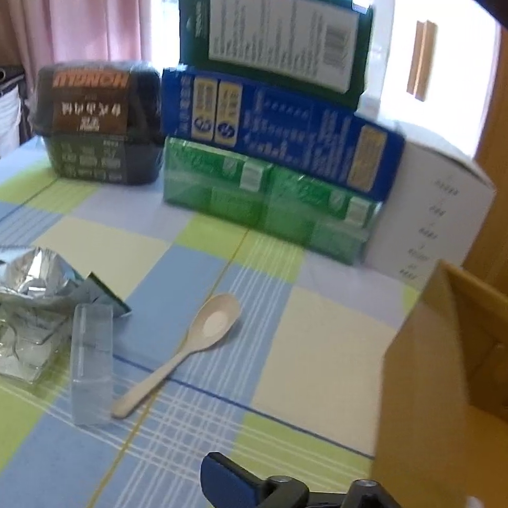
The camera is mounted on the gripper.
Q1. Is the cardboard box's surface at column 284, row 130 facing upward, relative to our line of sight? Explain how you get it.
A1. Normal (right, down, forward): [-0.21, 0.51, -0.83]
Result: no

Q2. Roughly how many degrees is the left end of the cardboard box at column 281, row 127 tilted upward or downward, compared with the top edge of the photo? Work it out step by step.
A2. Ends: left column 159, row 99; right column 396, row 173
Result: up by 17 degrees

